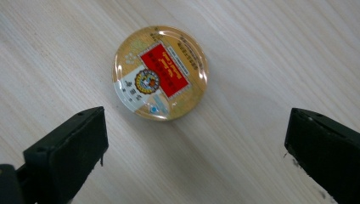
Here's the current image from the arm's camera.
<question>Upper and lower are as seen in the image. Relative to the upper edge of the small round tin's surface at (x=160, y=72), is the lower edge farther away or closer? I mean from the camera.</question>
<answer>Closer</answer>
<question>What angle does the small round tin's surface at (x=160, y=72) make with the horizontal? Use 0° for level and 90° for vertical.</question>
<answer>2°</answer>
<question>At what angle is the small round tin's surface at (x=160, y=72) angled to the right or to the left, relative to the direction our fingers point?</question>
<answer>To the right by 3°</answer>
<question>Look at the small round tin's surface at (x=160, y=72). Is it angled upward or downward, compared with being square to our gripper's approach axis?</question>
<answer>Upward</answer>
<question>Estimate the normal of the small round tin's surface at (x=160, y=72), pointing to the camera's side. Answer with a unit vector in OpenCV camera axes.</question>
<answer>[0.06, -0.07, -1.00]</answer>
